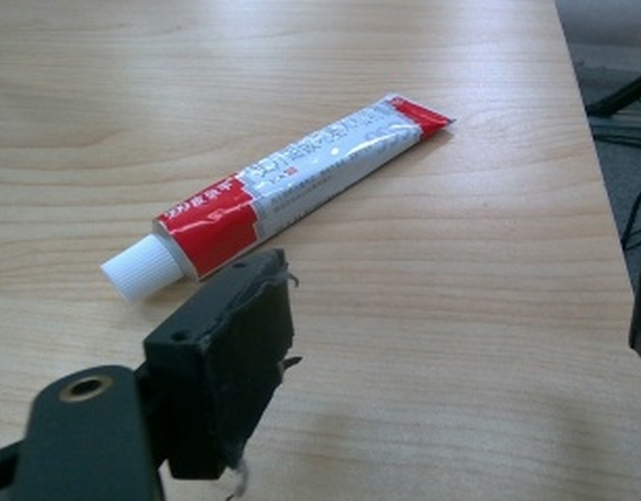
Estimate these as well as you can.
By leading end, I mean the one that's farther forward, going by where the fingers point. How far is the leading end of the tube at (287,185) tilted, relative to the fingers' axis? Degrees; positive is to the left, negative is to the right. -42
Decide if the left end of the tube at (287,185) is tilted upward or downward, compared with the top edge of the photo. Down.
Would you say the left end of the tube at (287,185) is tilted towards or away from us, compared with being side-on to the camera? Towards.
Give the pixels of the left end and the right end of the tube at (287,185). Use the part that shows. (114,286) and (439,98)
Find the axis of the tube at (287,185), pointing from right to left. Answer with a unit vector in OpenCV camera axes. [-0.74, 0.54, -0.40]
